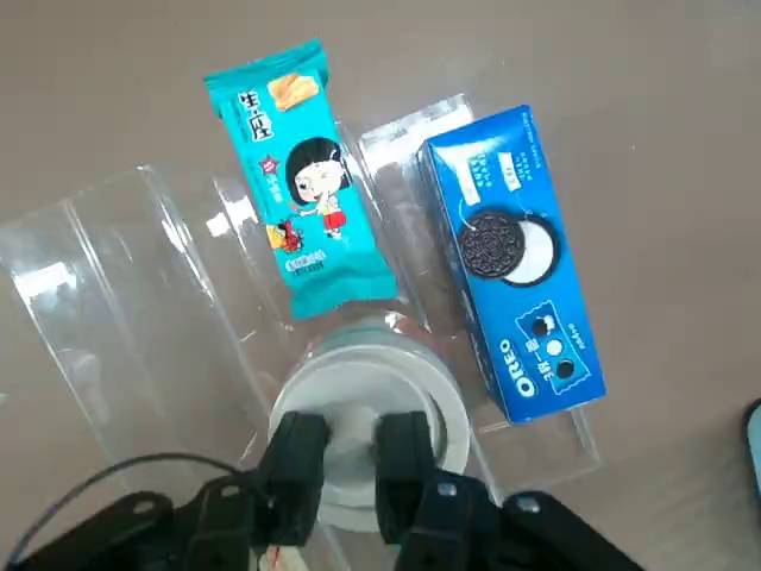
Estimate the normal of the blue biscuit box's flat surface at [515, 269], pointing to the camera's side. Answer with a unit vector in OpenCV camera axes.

[0.00, 0.13, -0.99]

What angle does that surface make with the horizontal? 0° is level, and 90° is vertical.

2°.

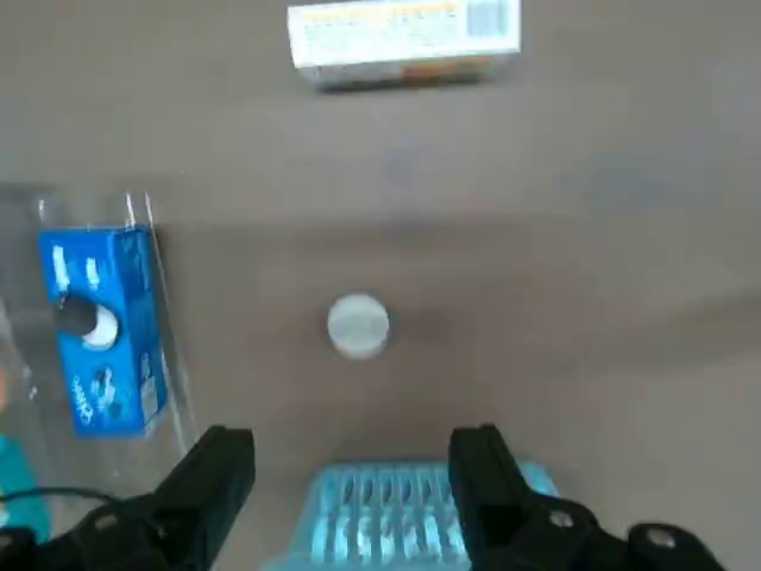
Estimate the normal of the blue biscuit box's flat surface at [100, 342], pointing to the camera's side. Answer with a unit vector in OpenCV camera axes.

[-0.02, 0.23, -0.97]

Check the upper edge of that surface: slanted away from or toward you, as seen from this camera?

Toward me.

